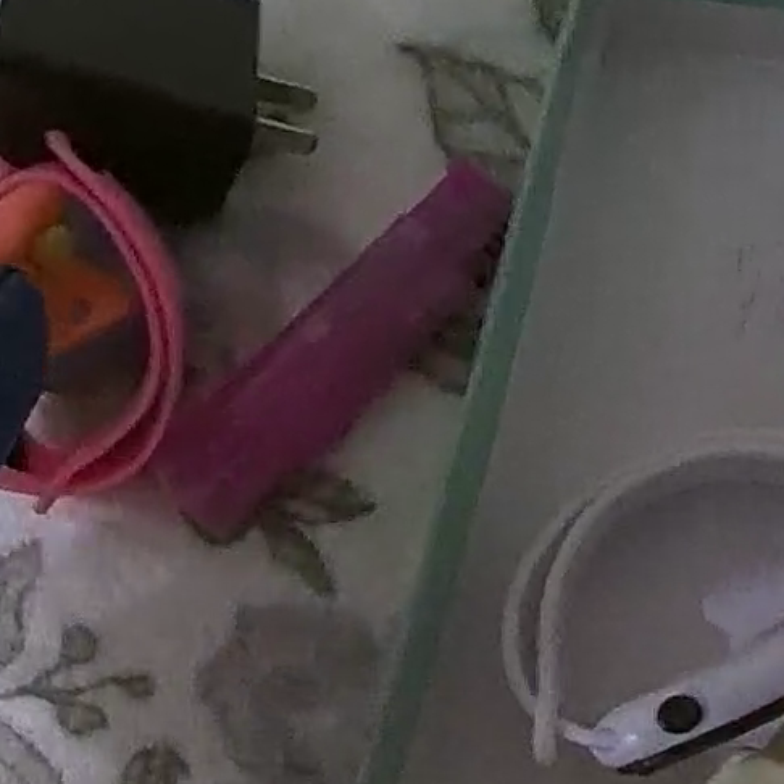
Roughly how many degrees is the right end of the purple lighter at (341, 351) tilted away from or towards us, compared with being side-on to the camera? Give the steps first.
Ends: right (504, 190); left (174, 507)
Axis, left to right (right, down, forward): x=0.71, y=-0.71, z=-0.04
Result: towards by 3°

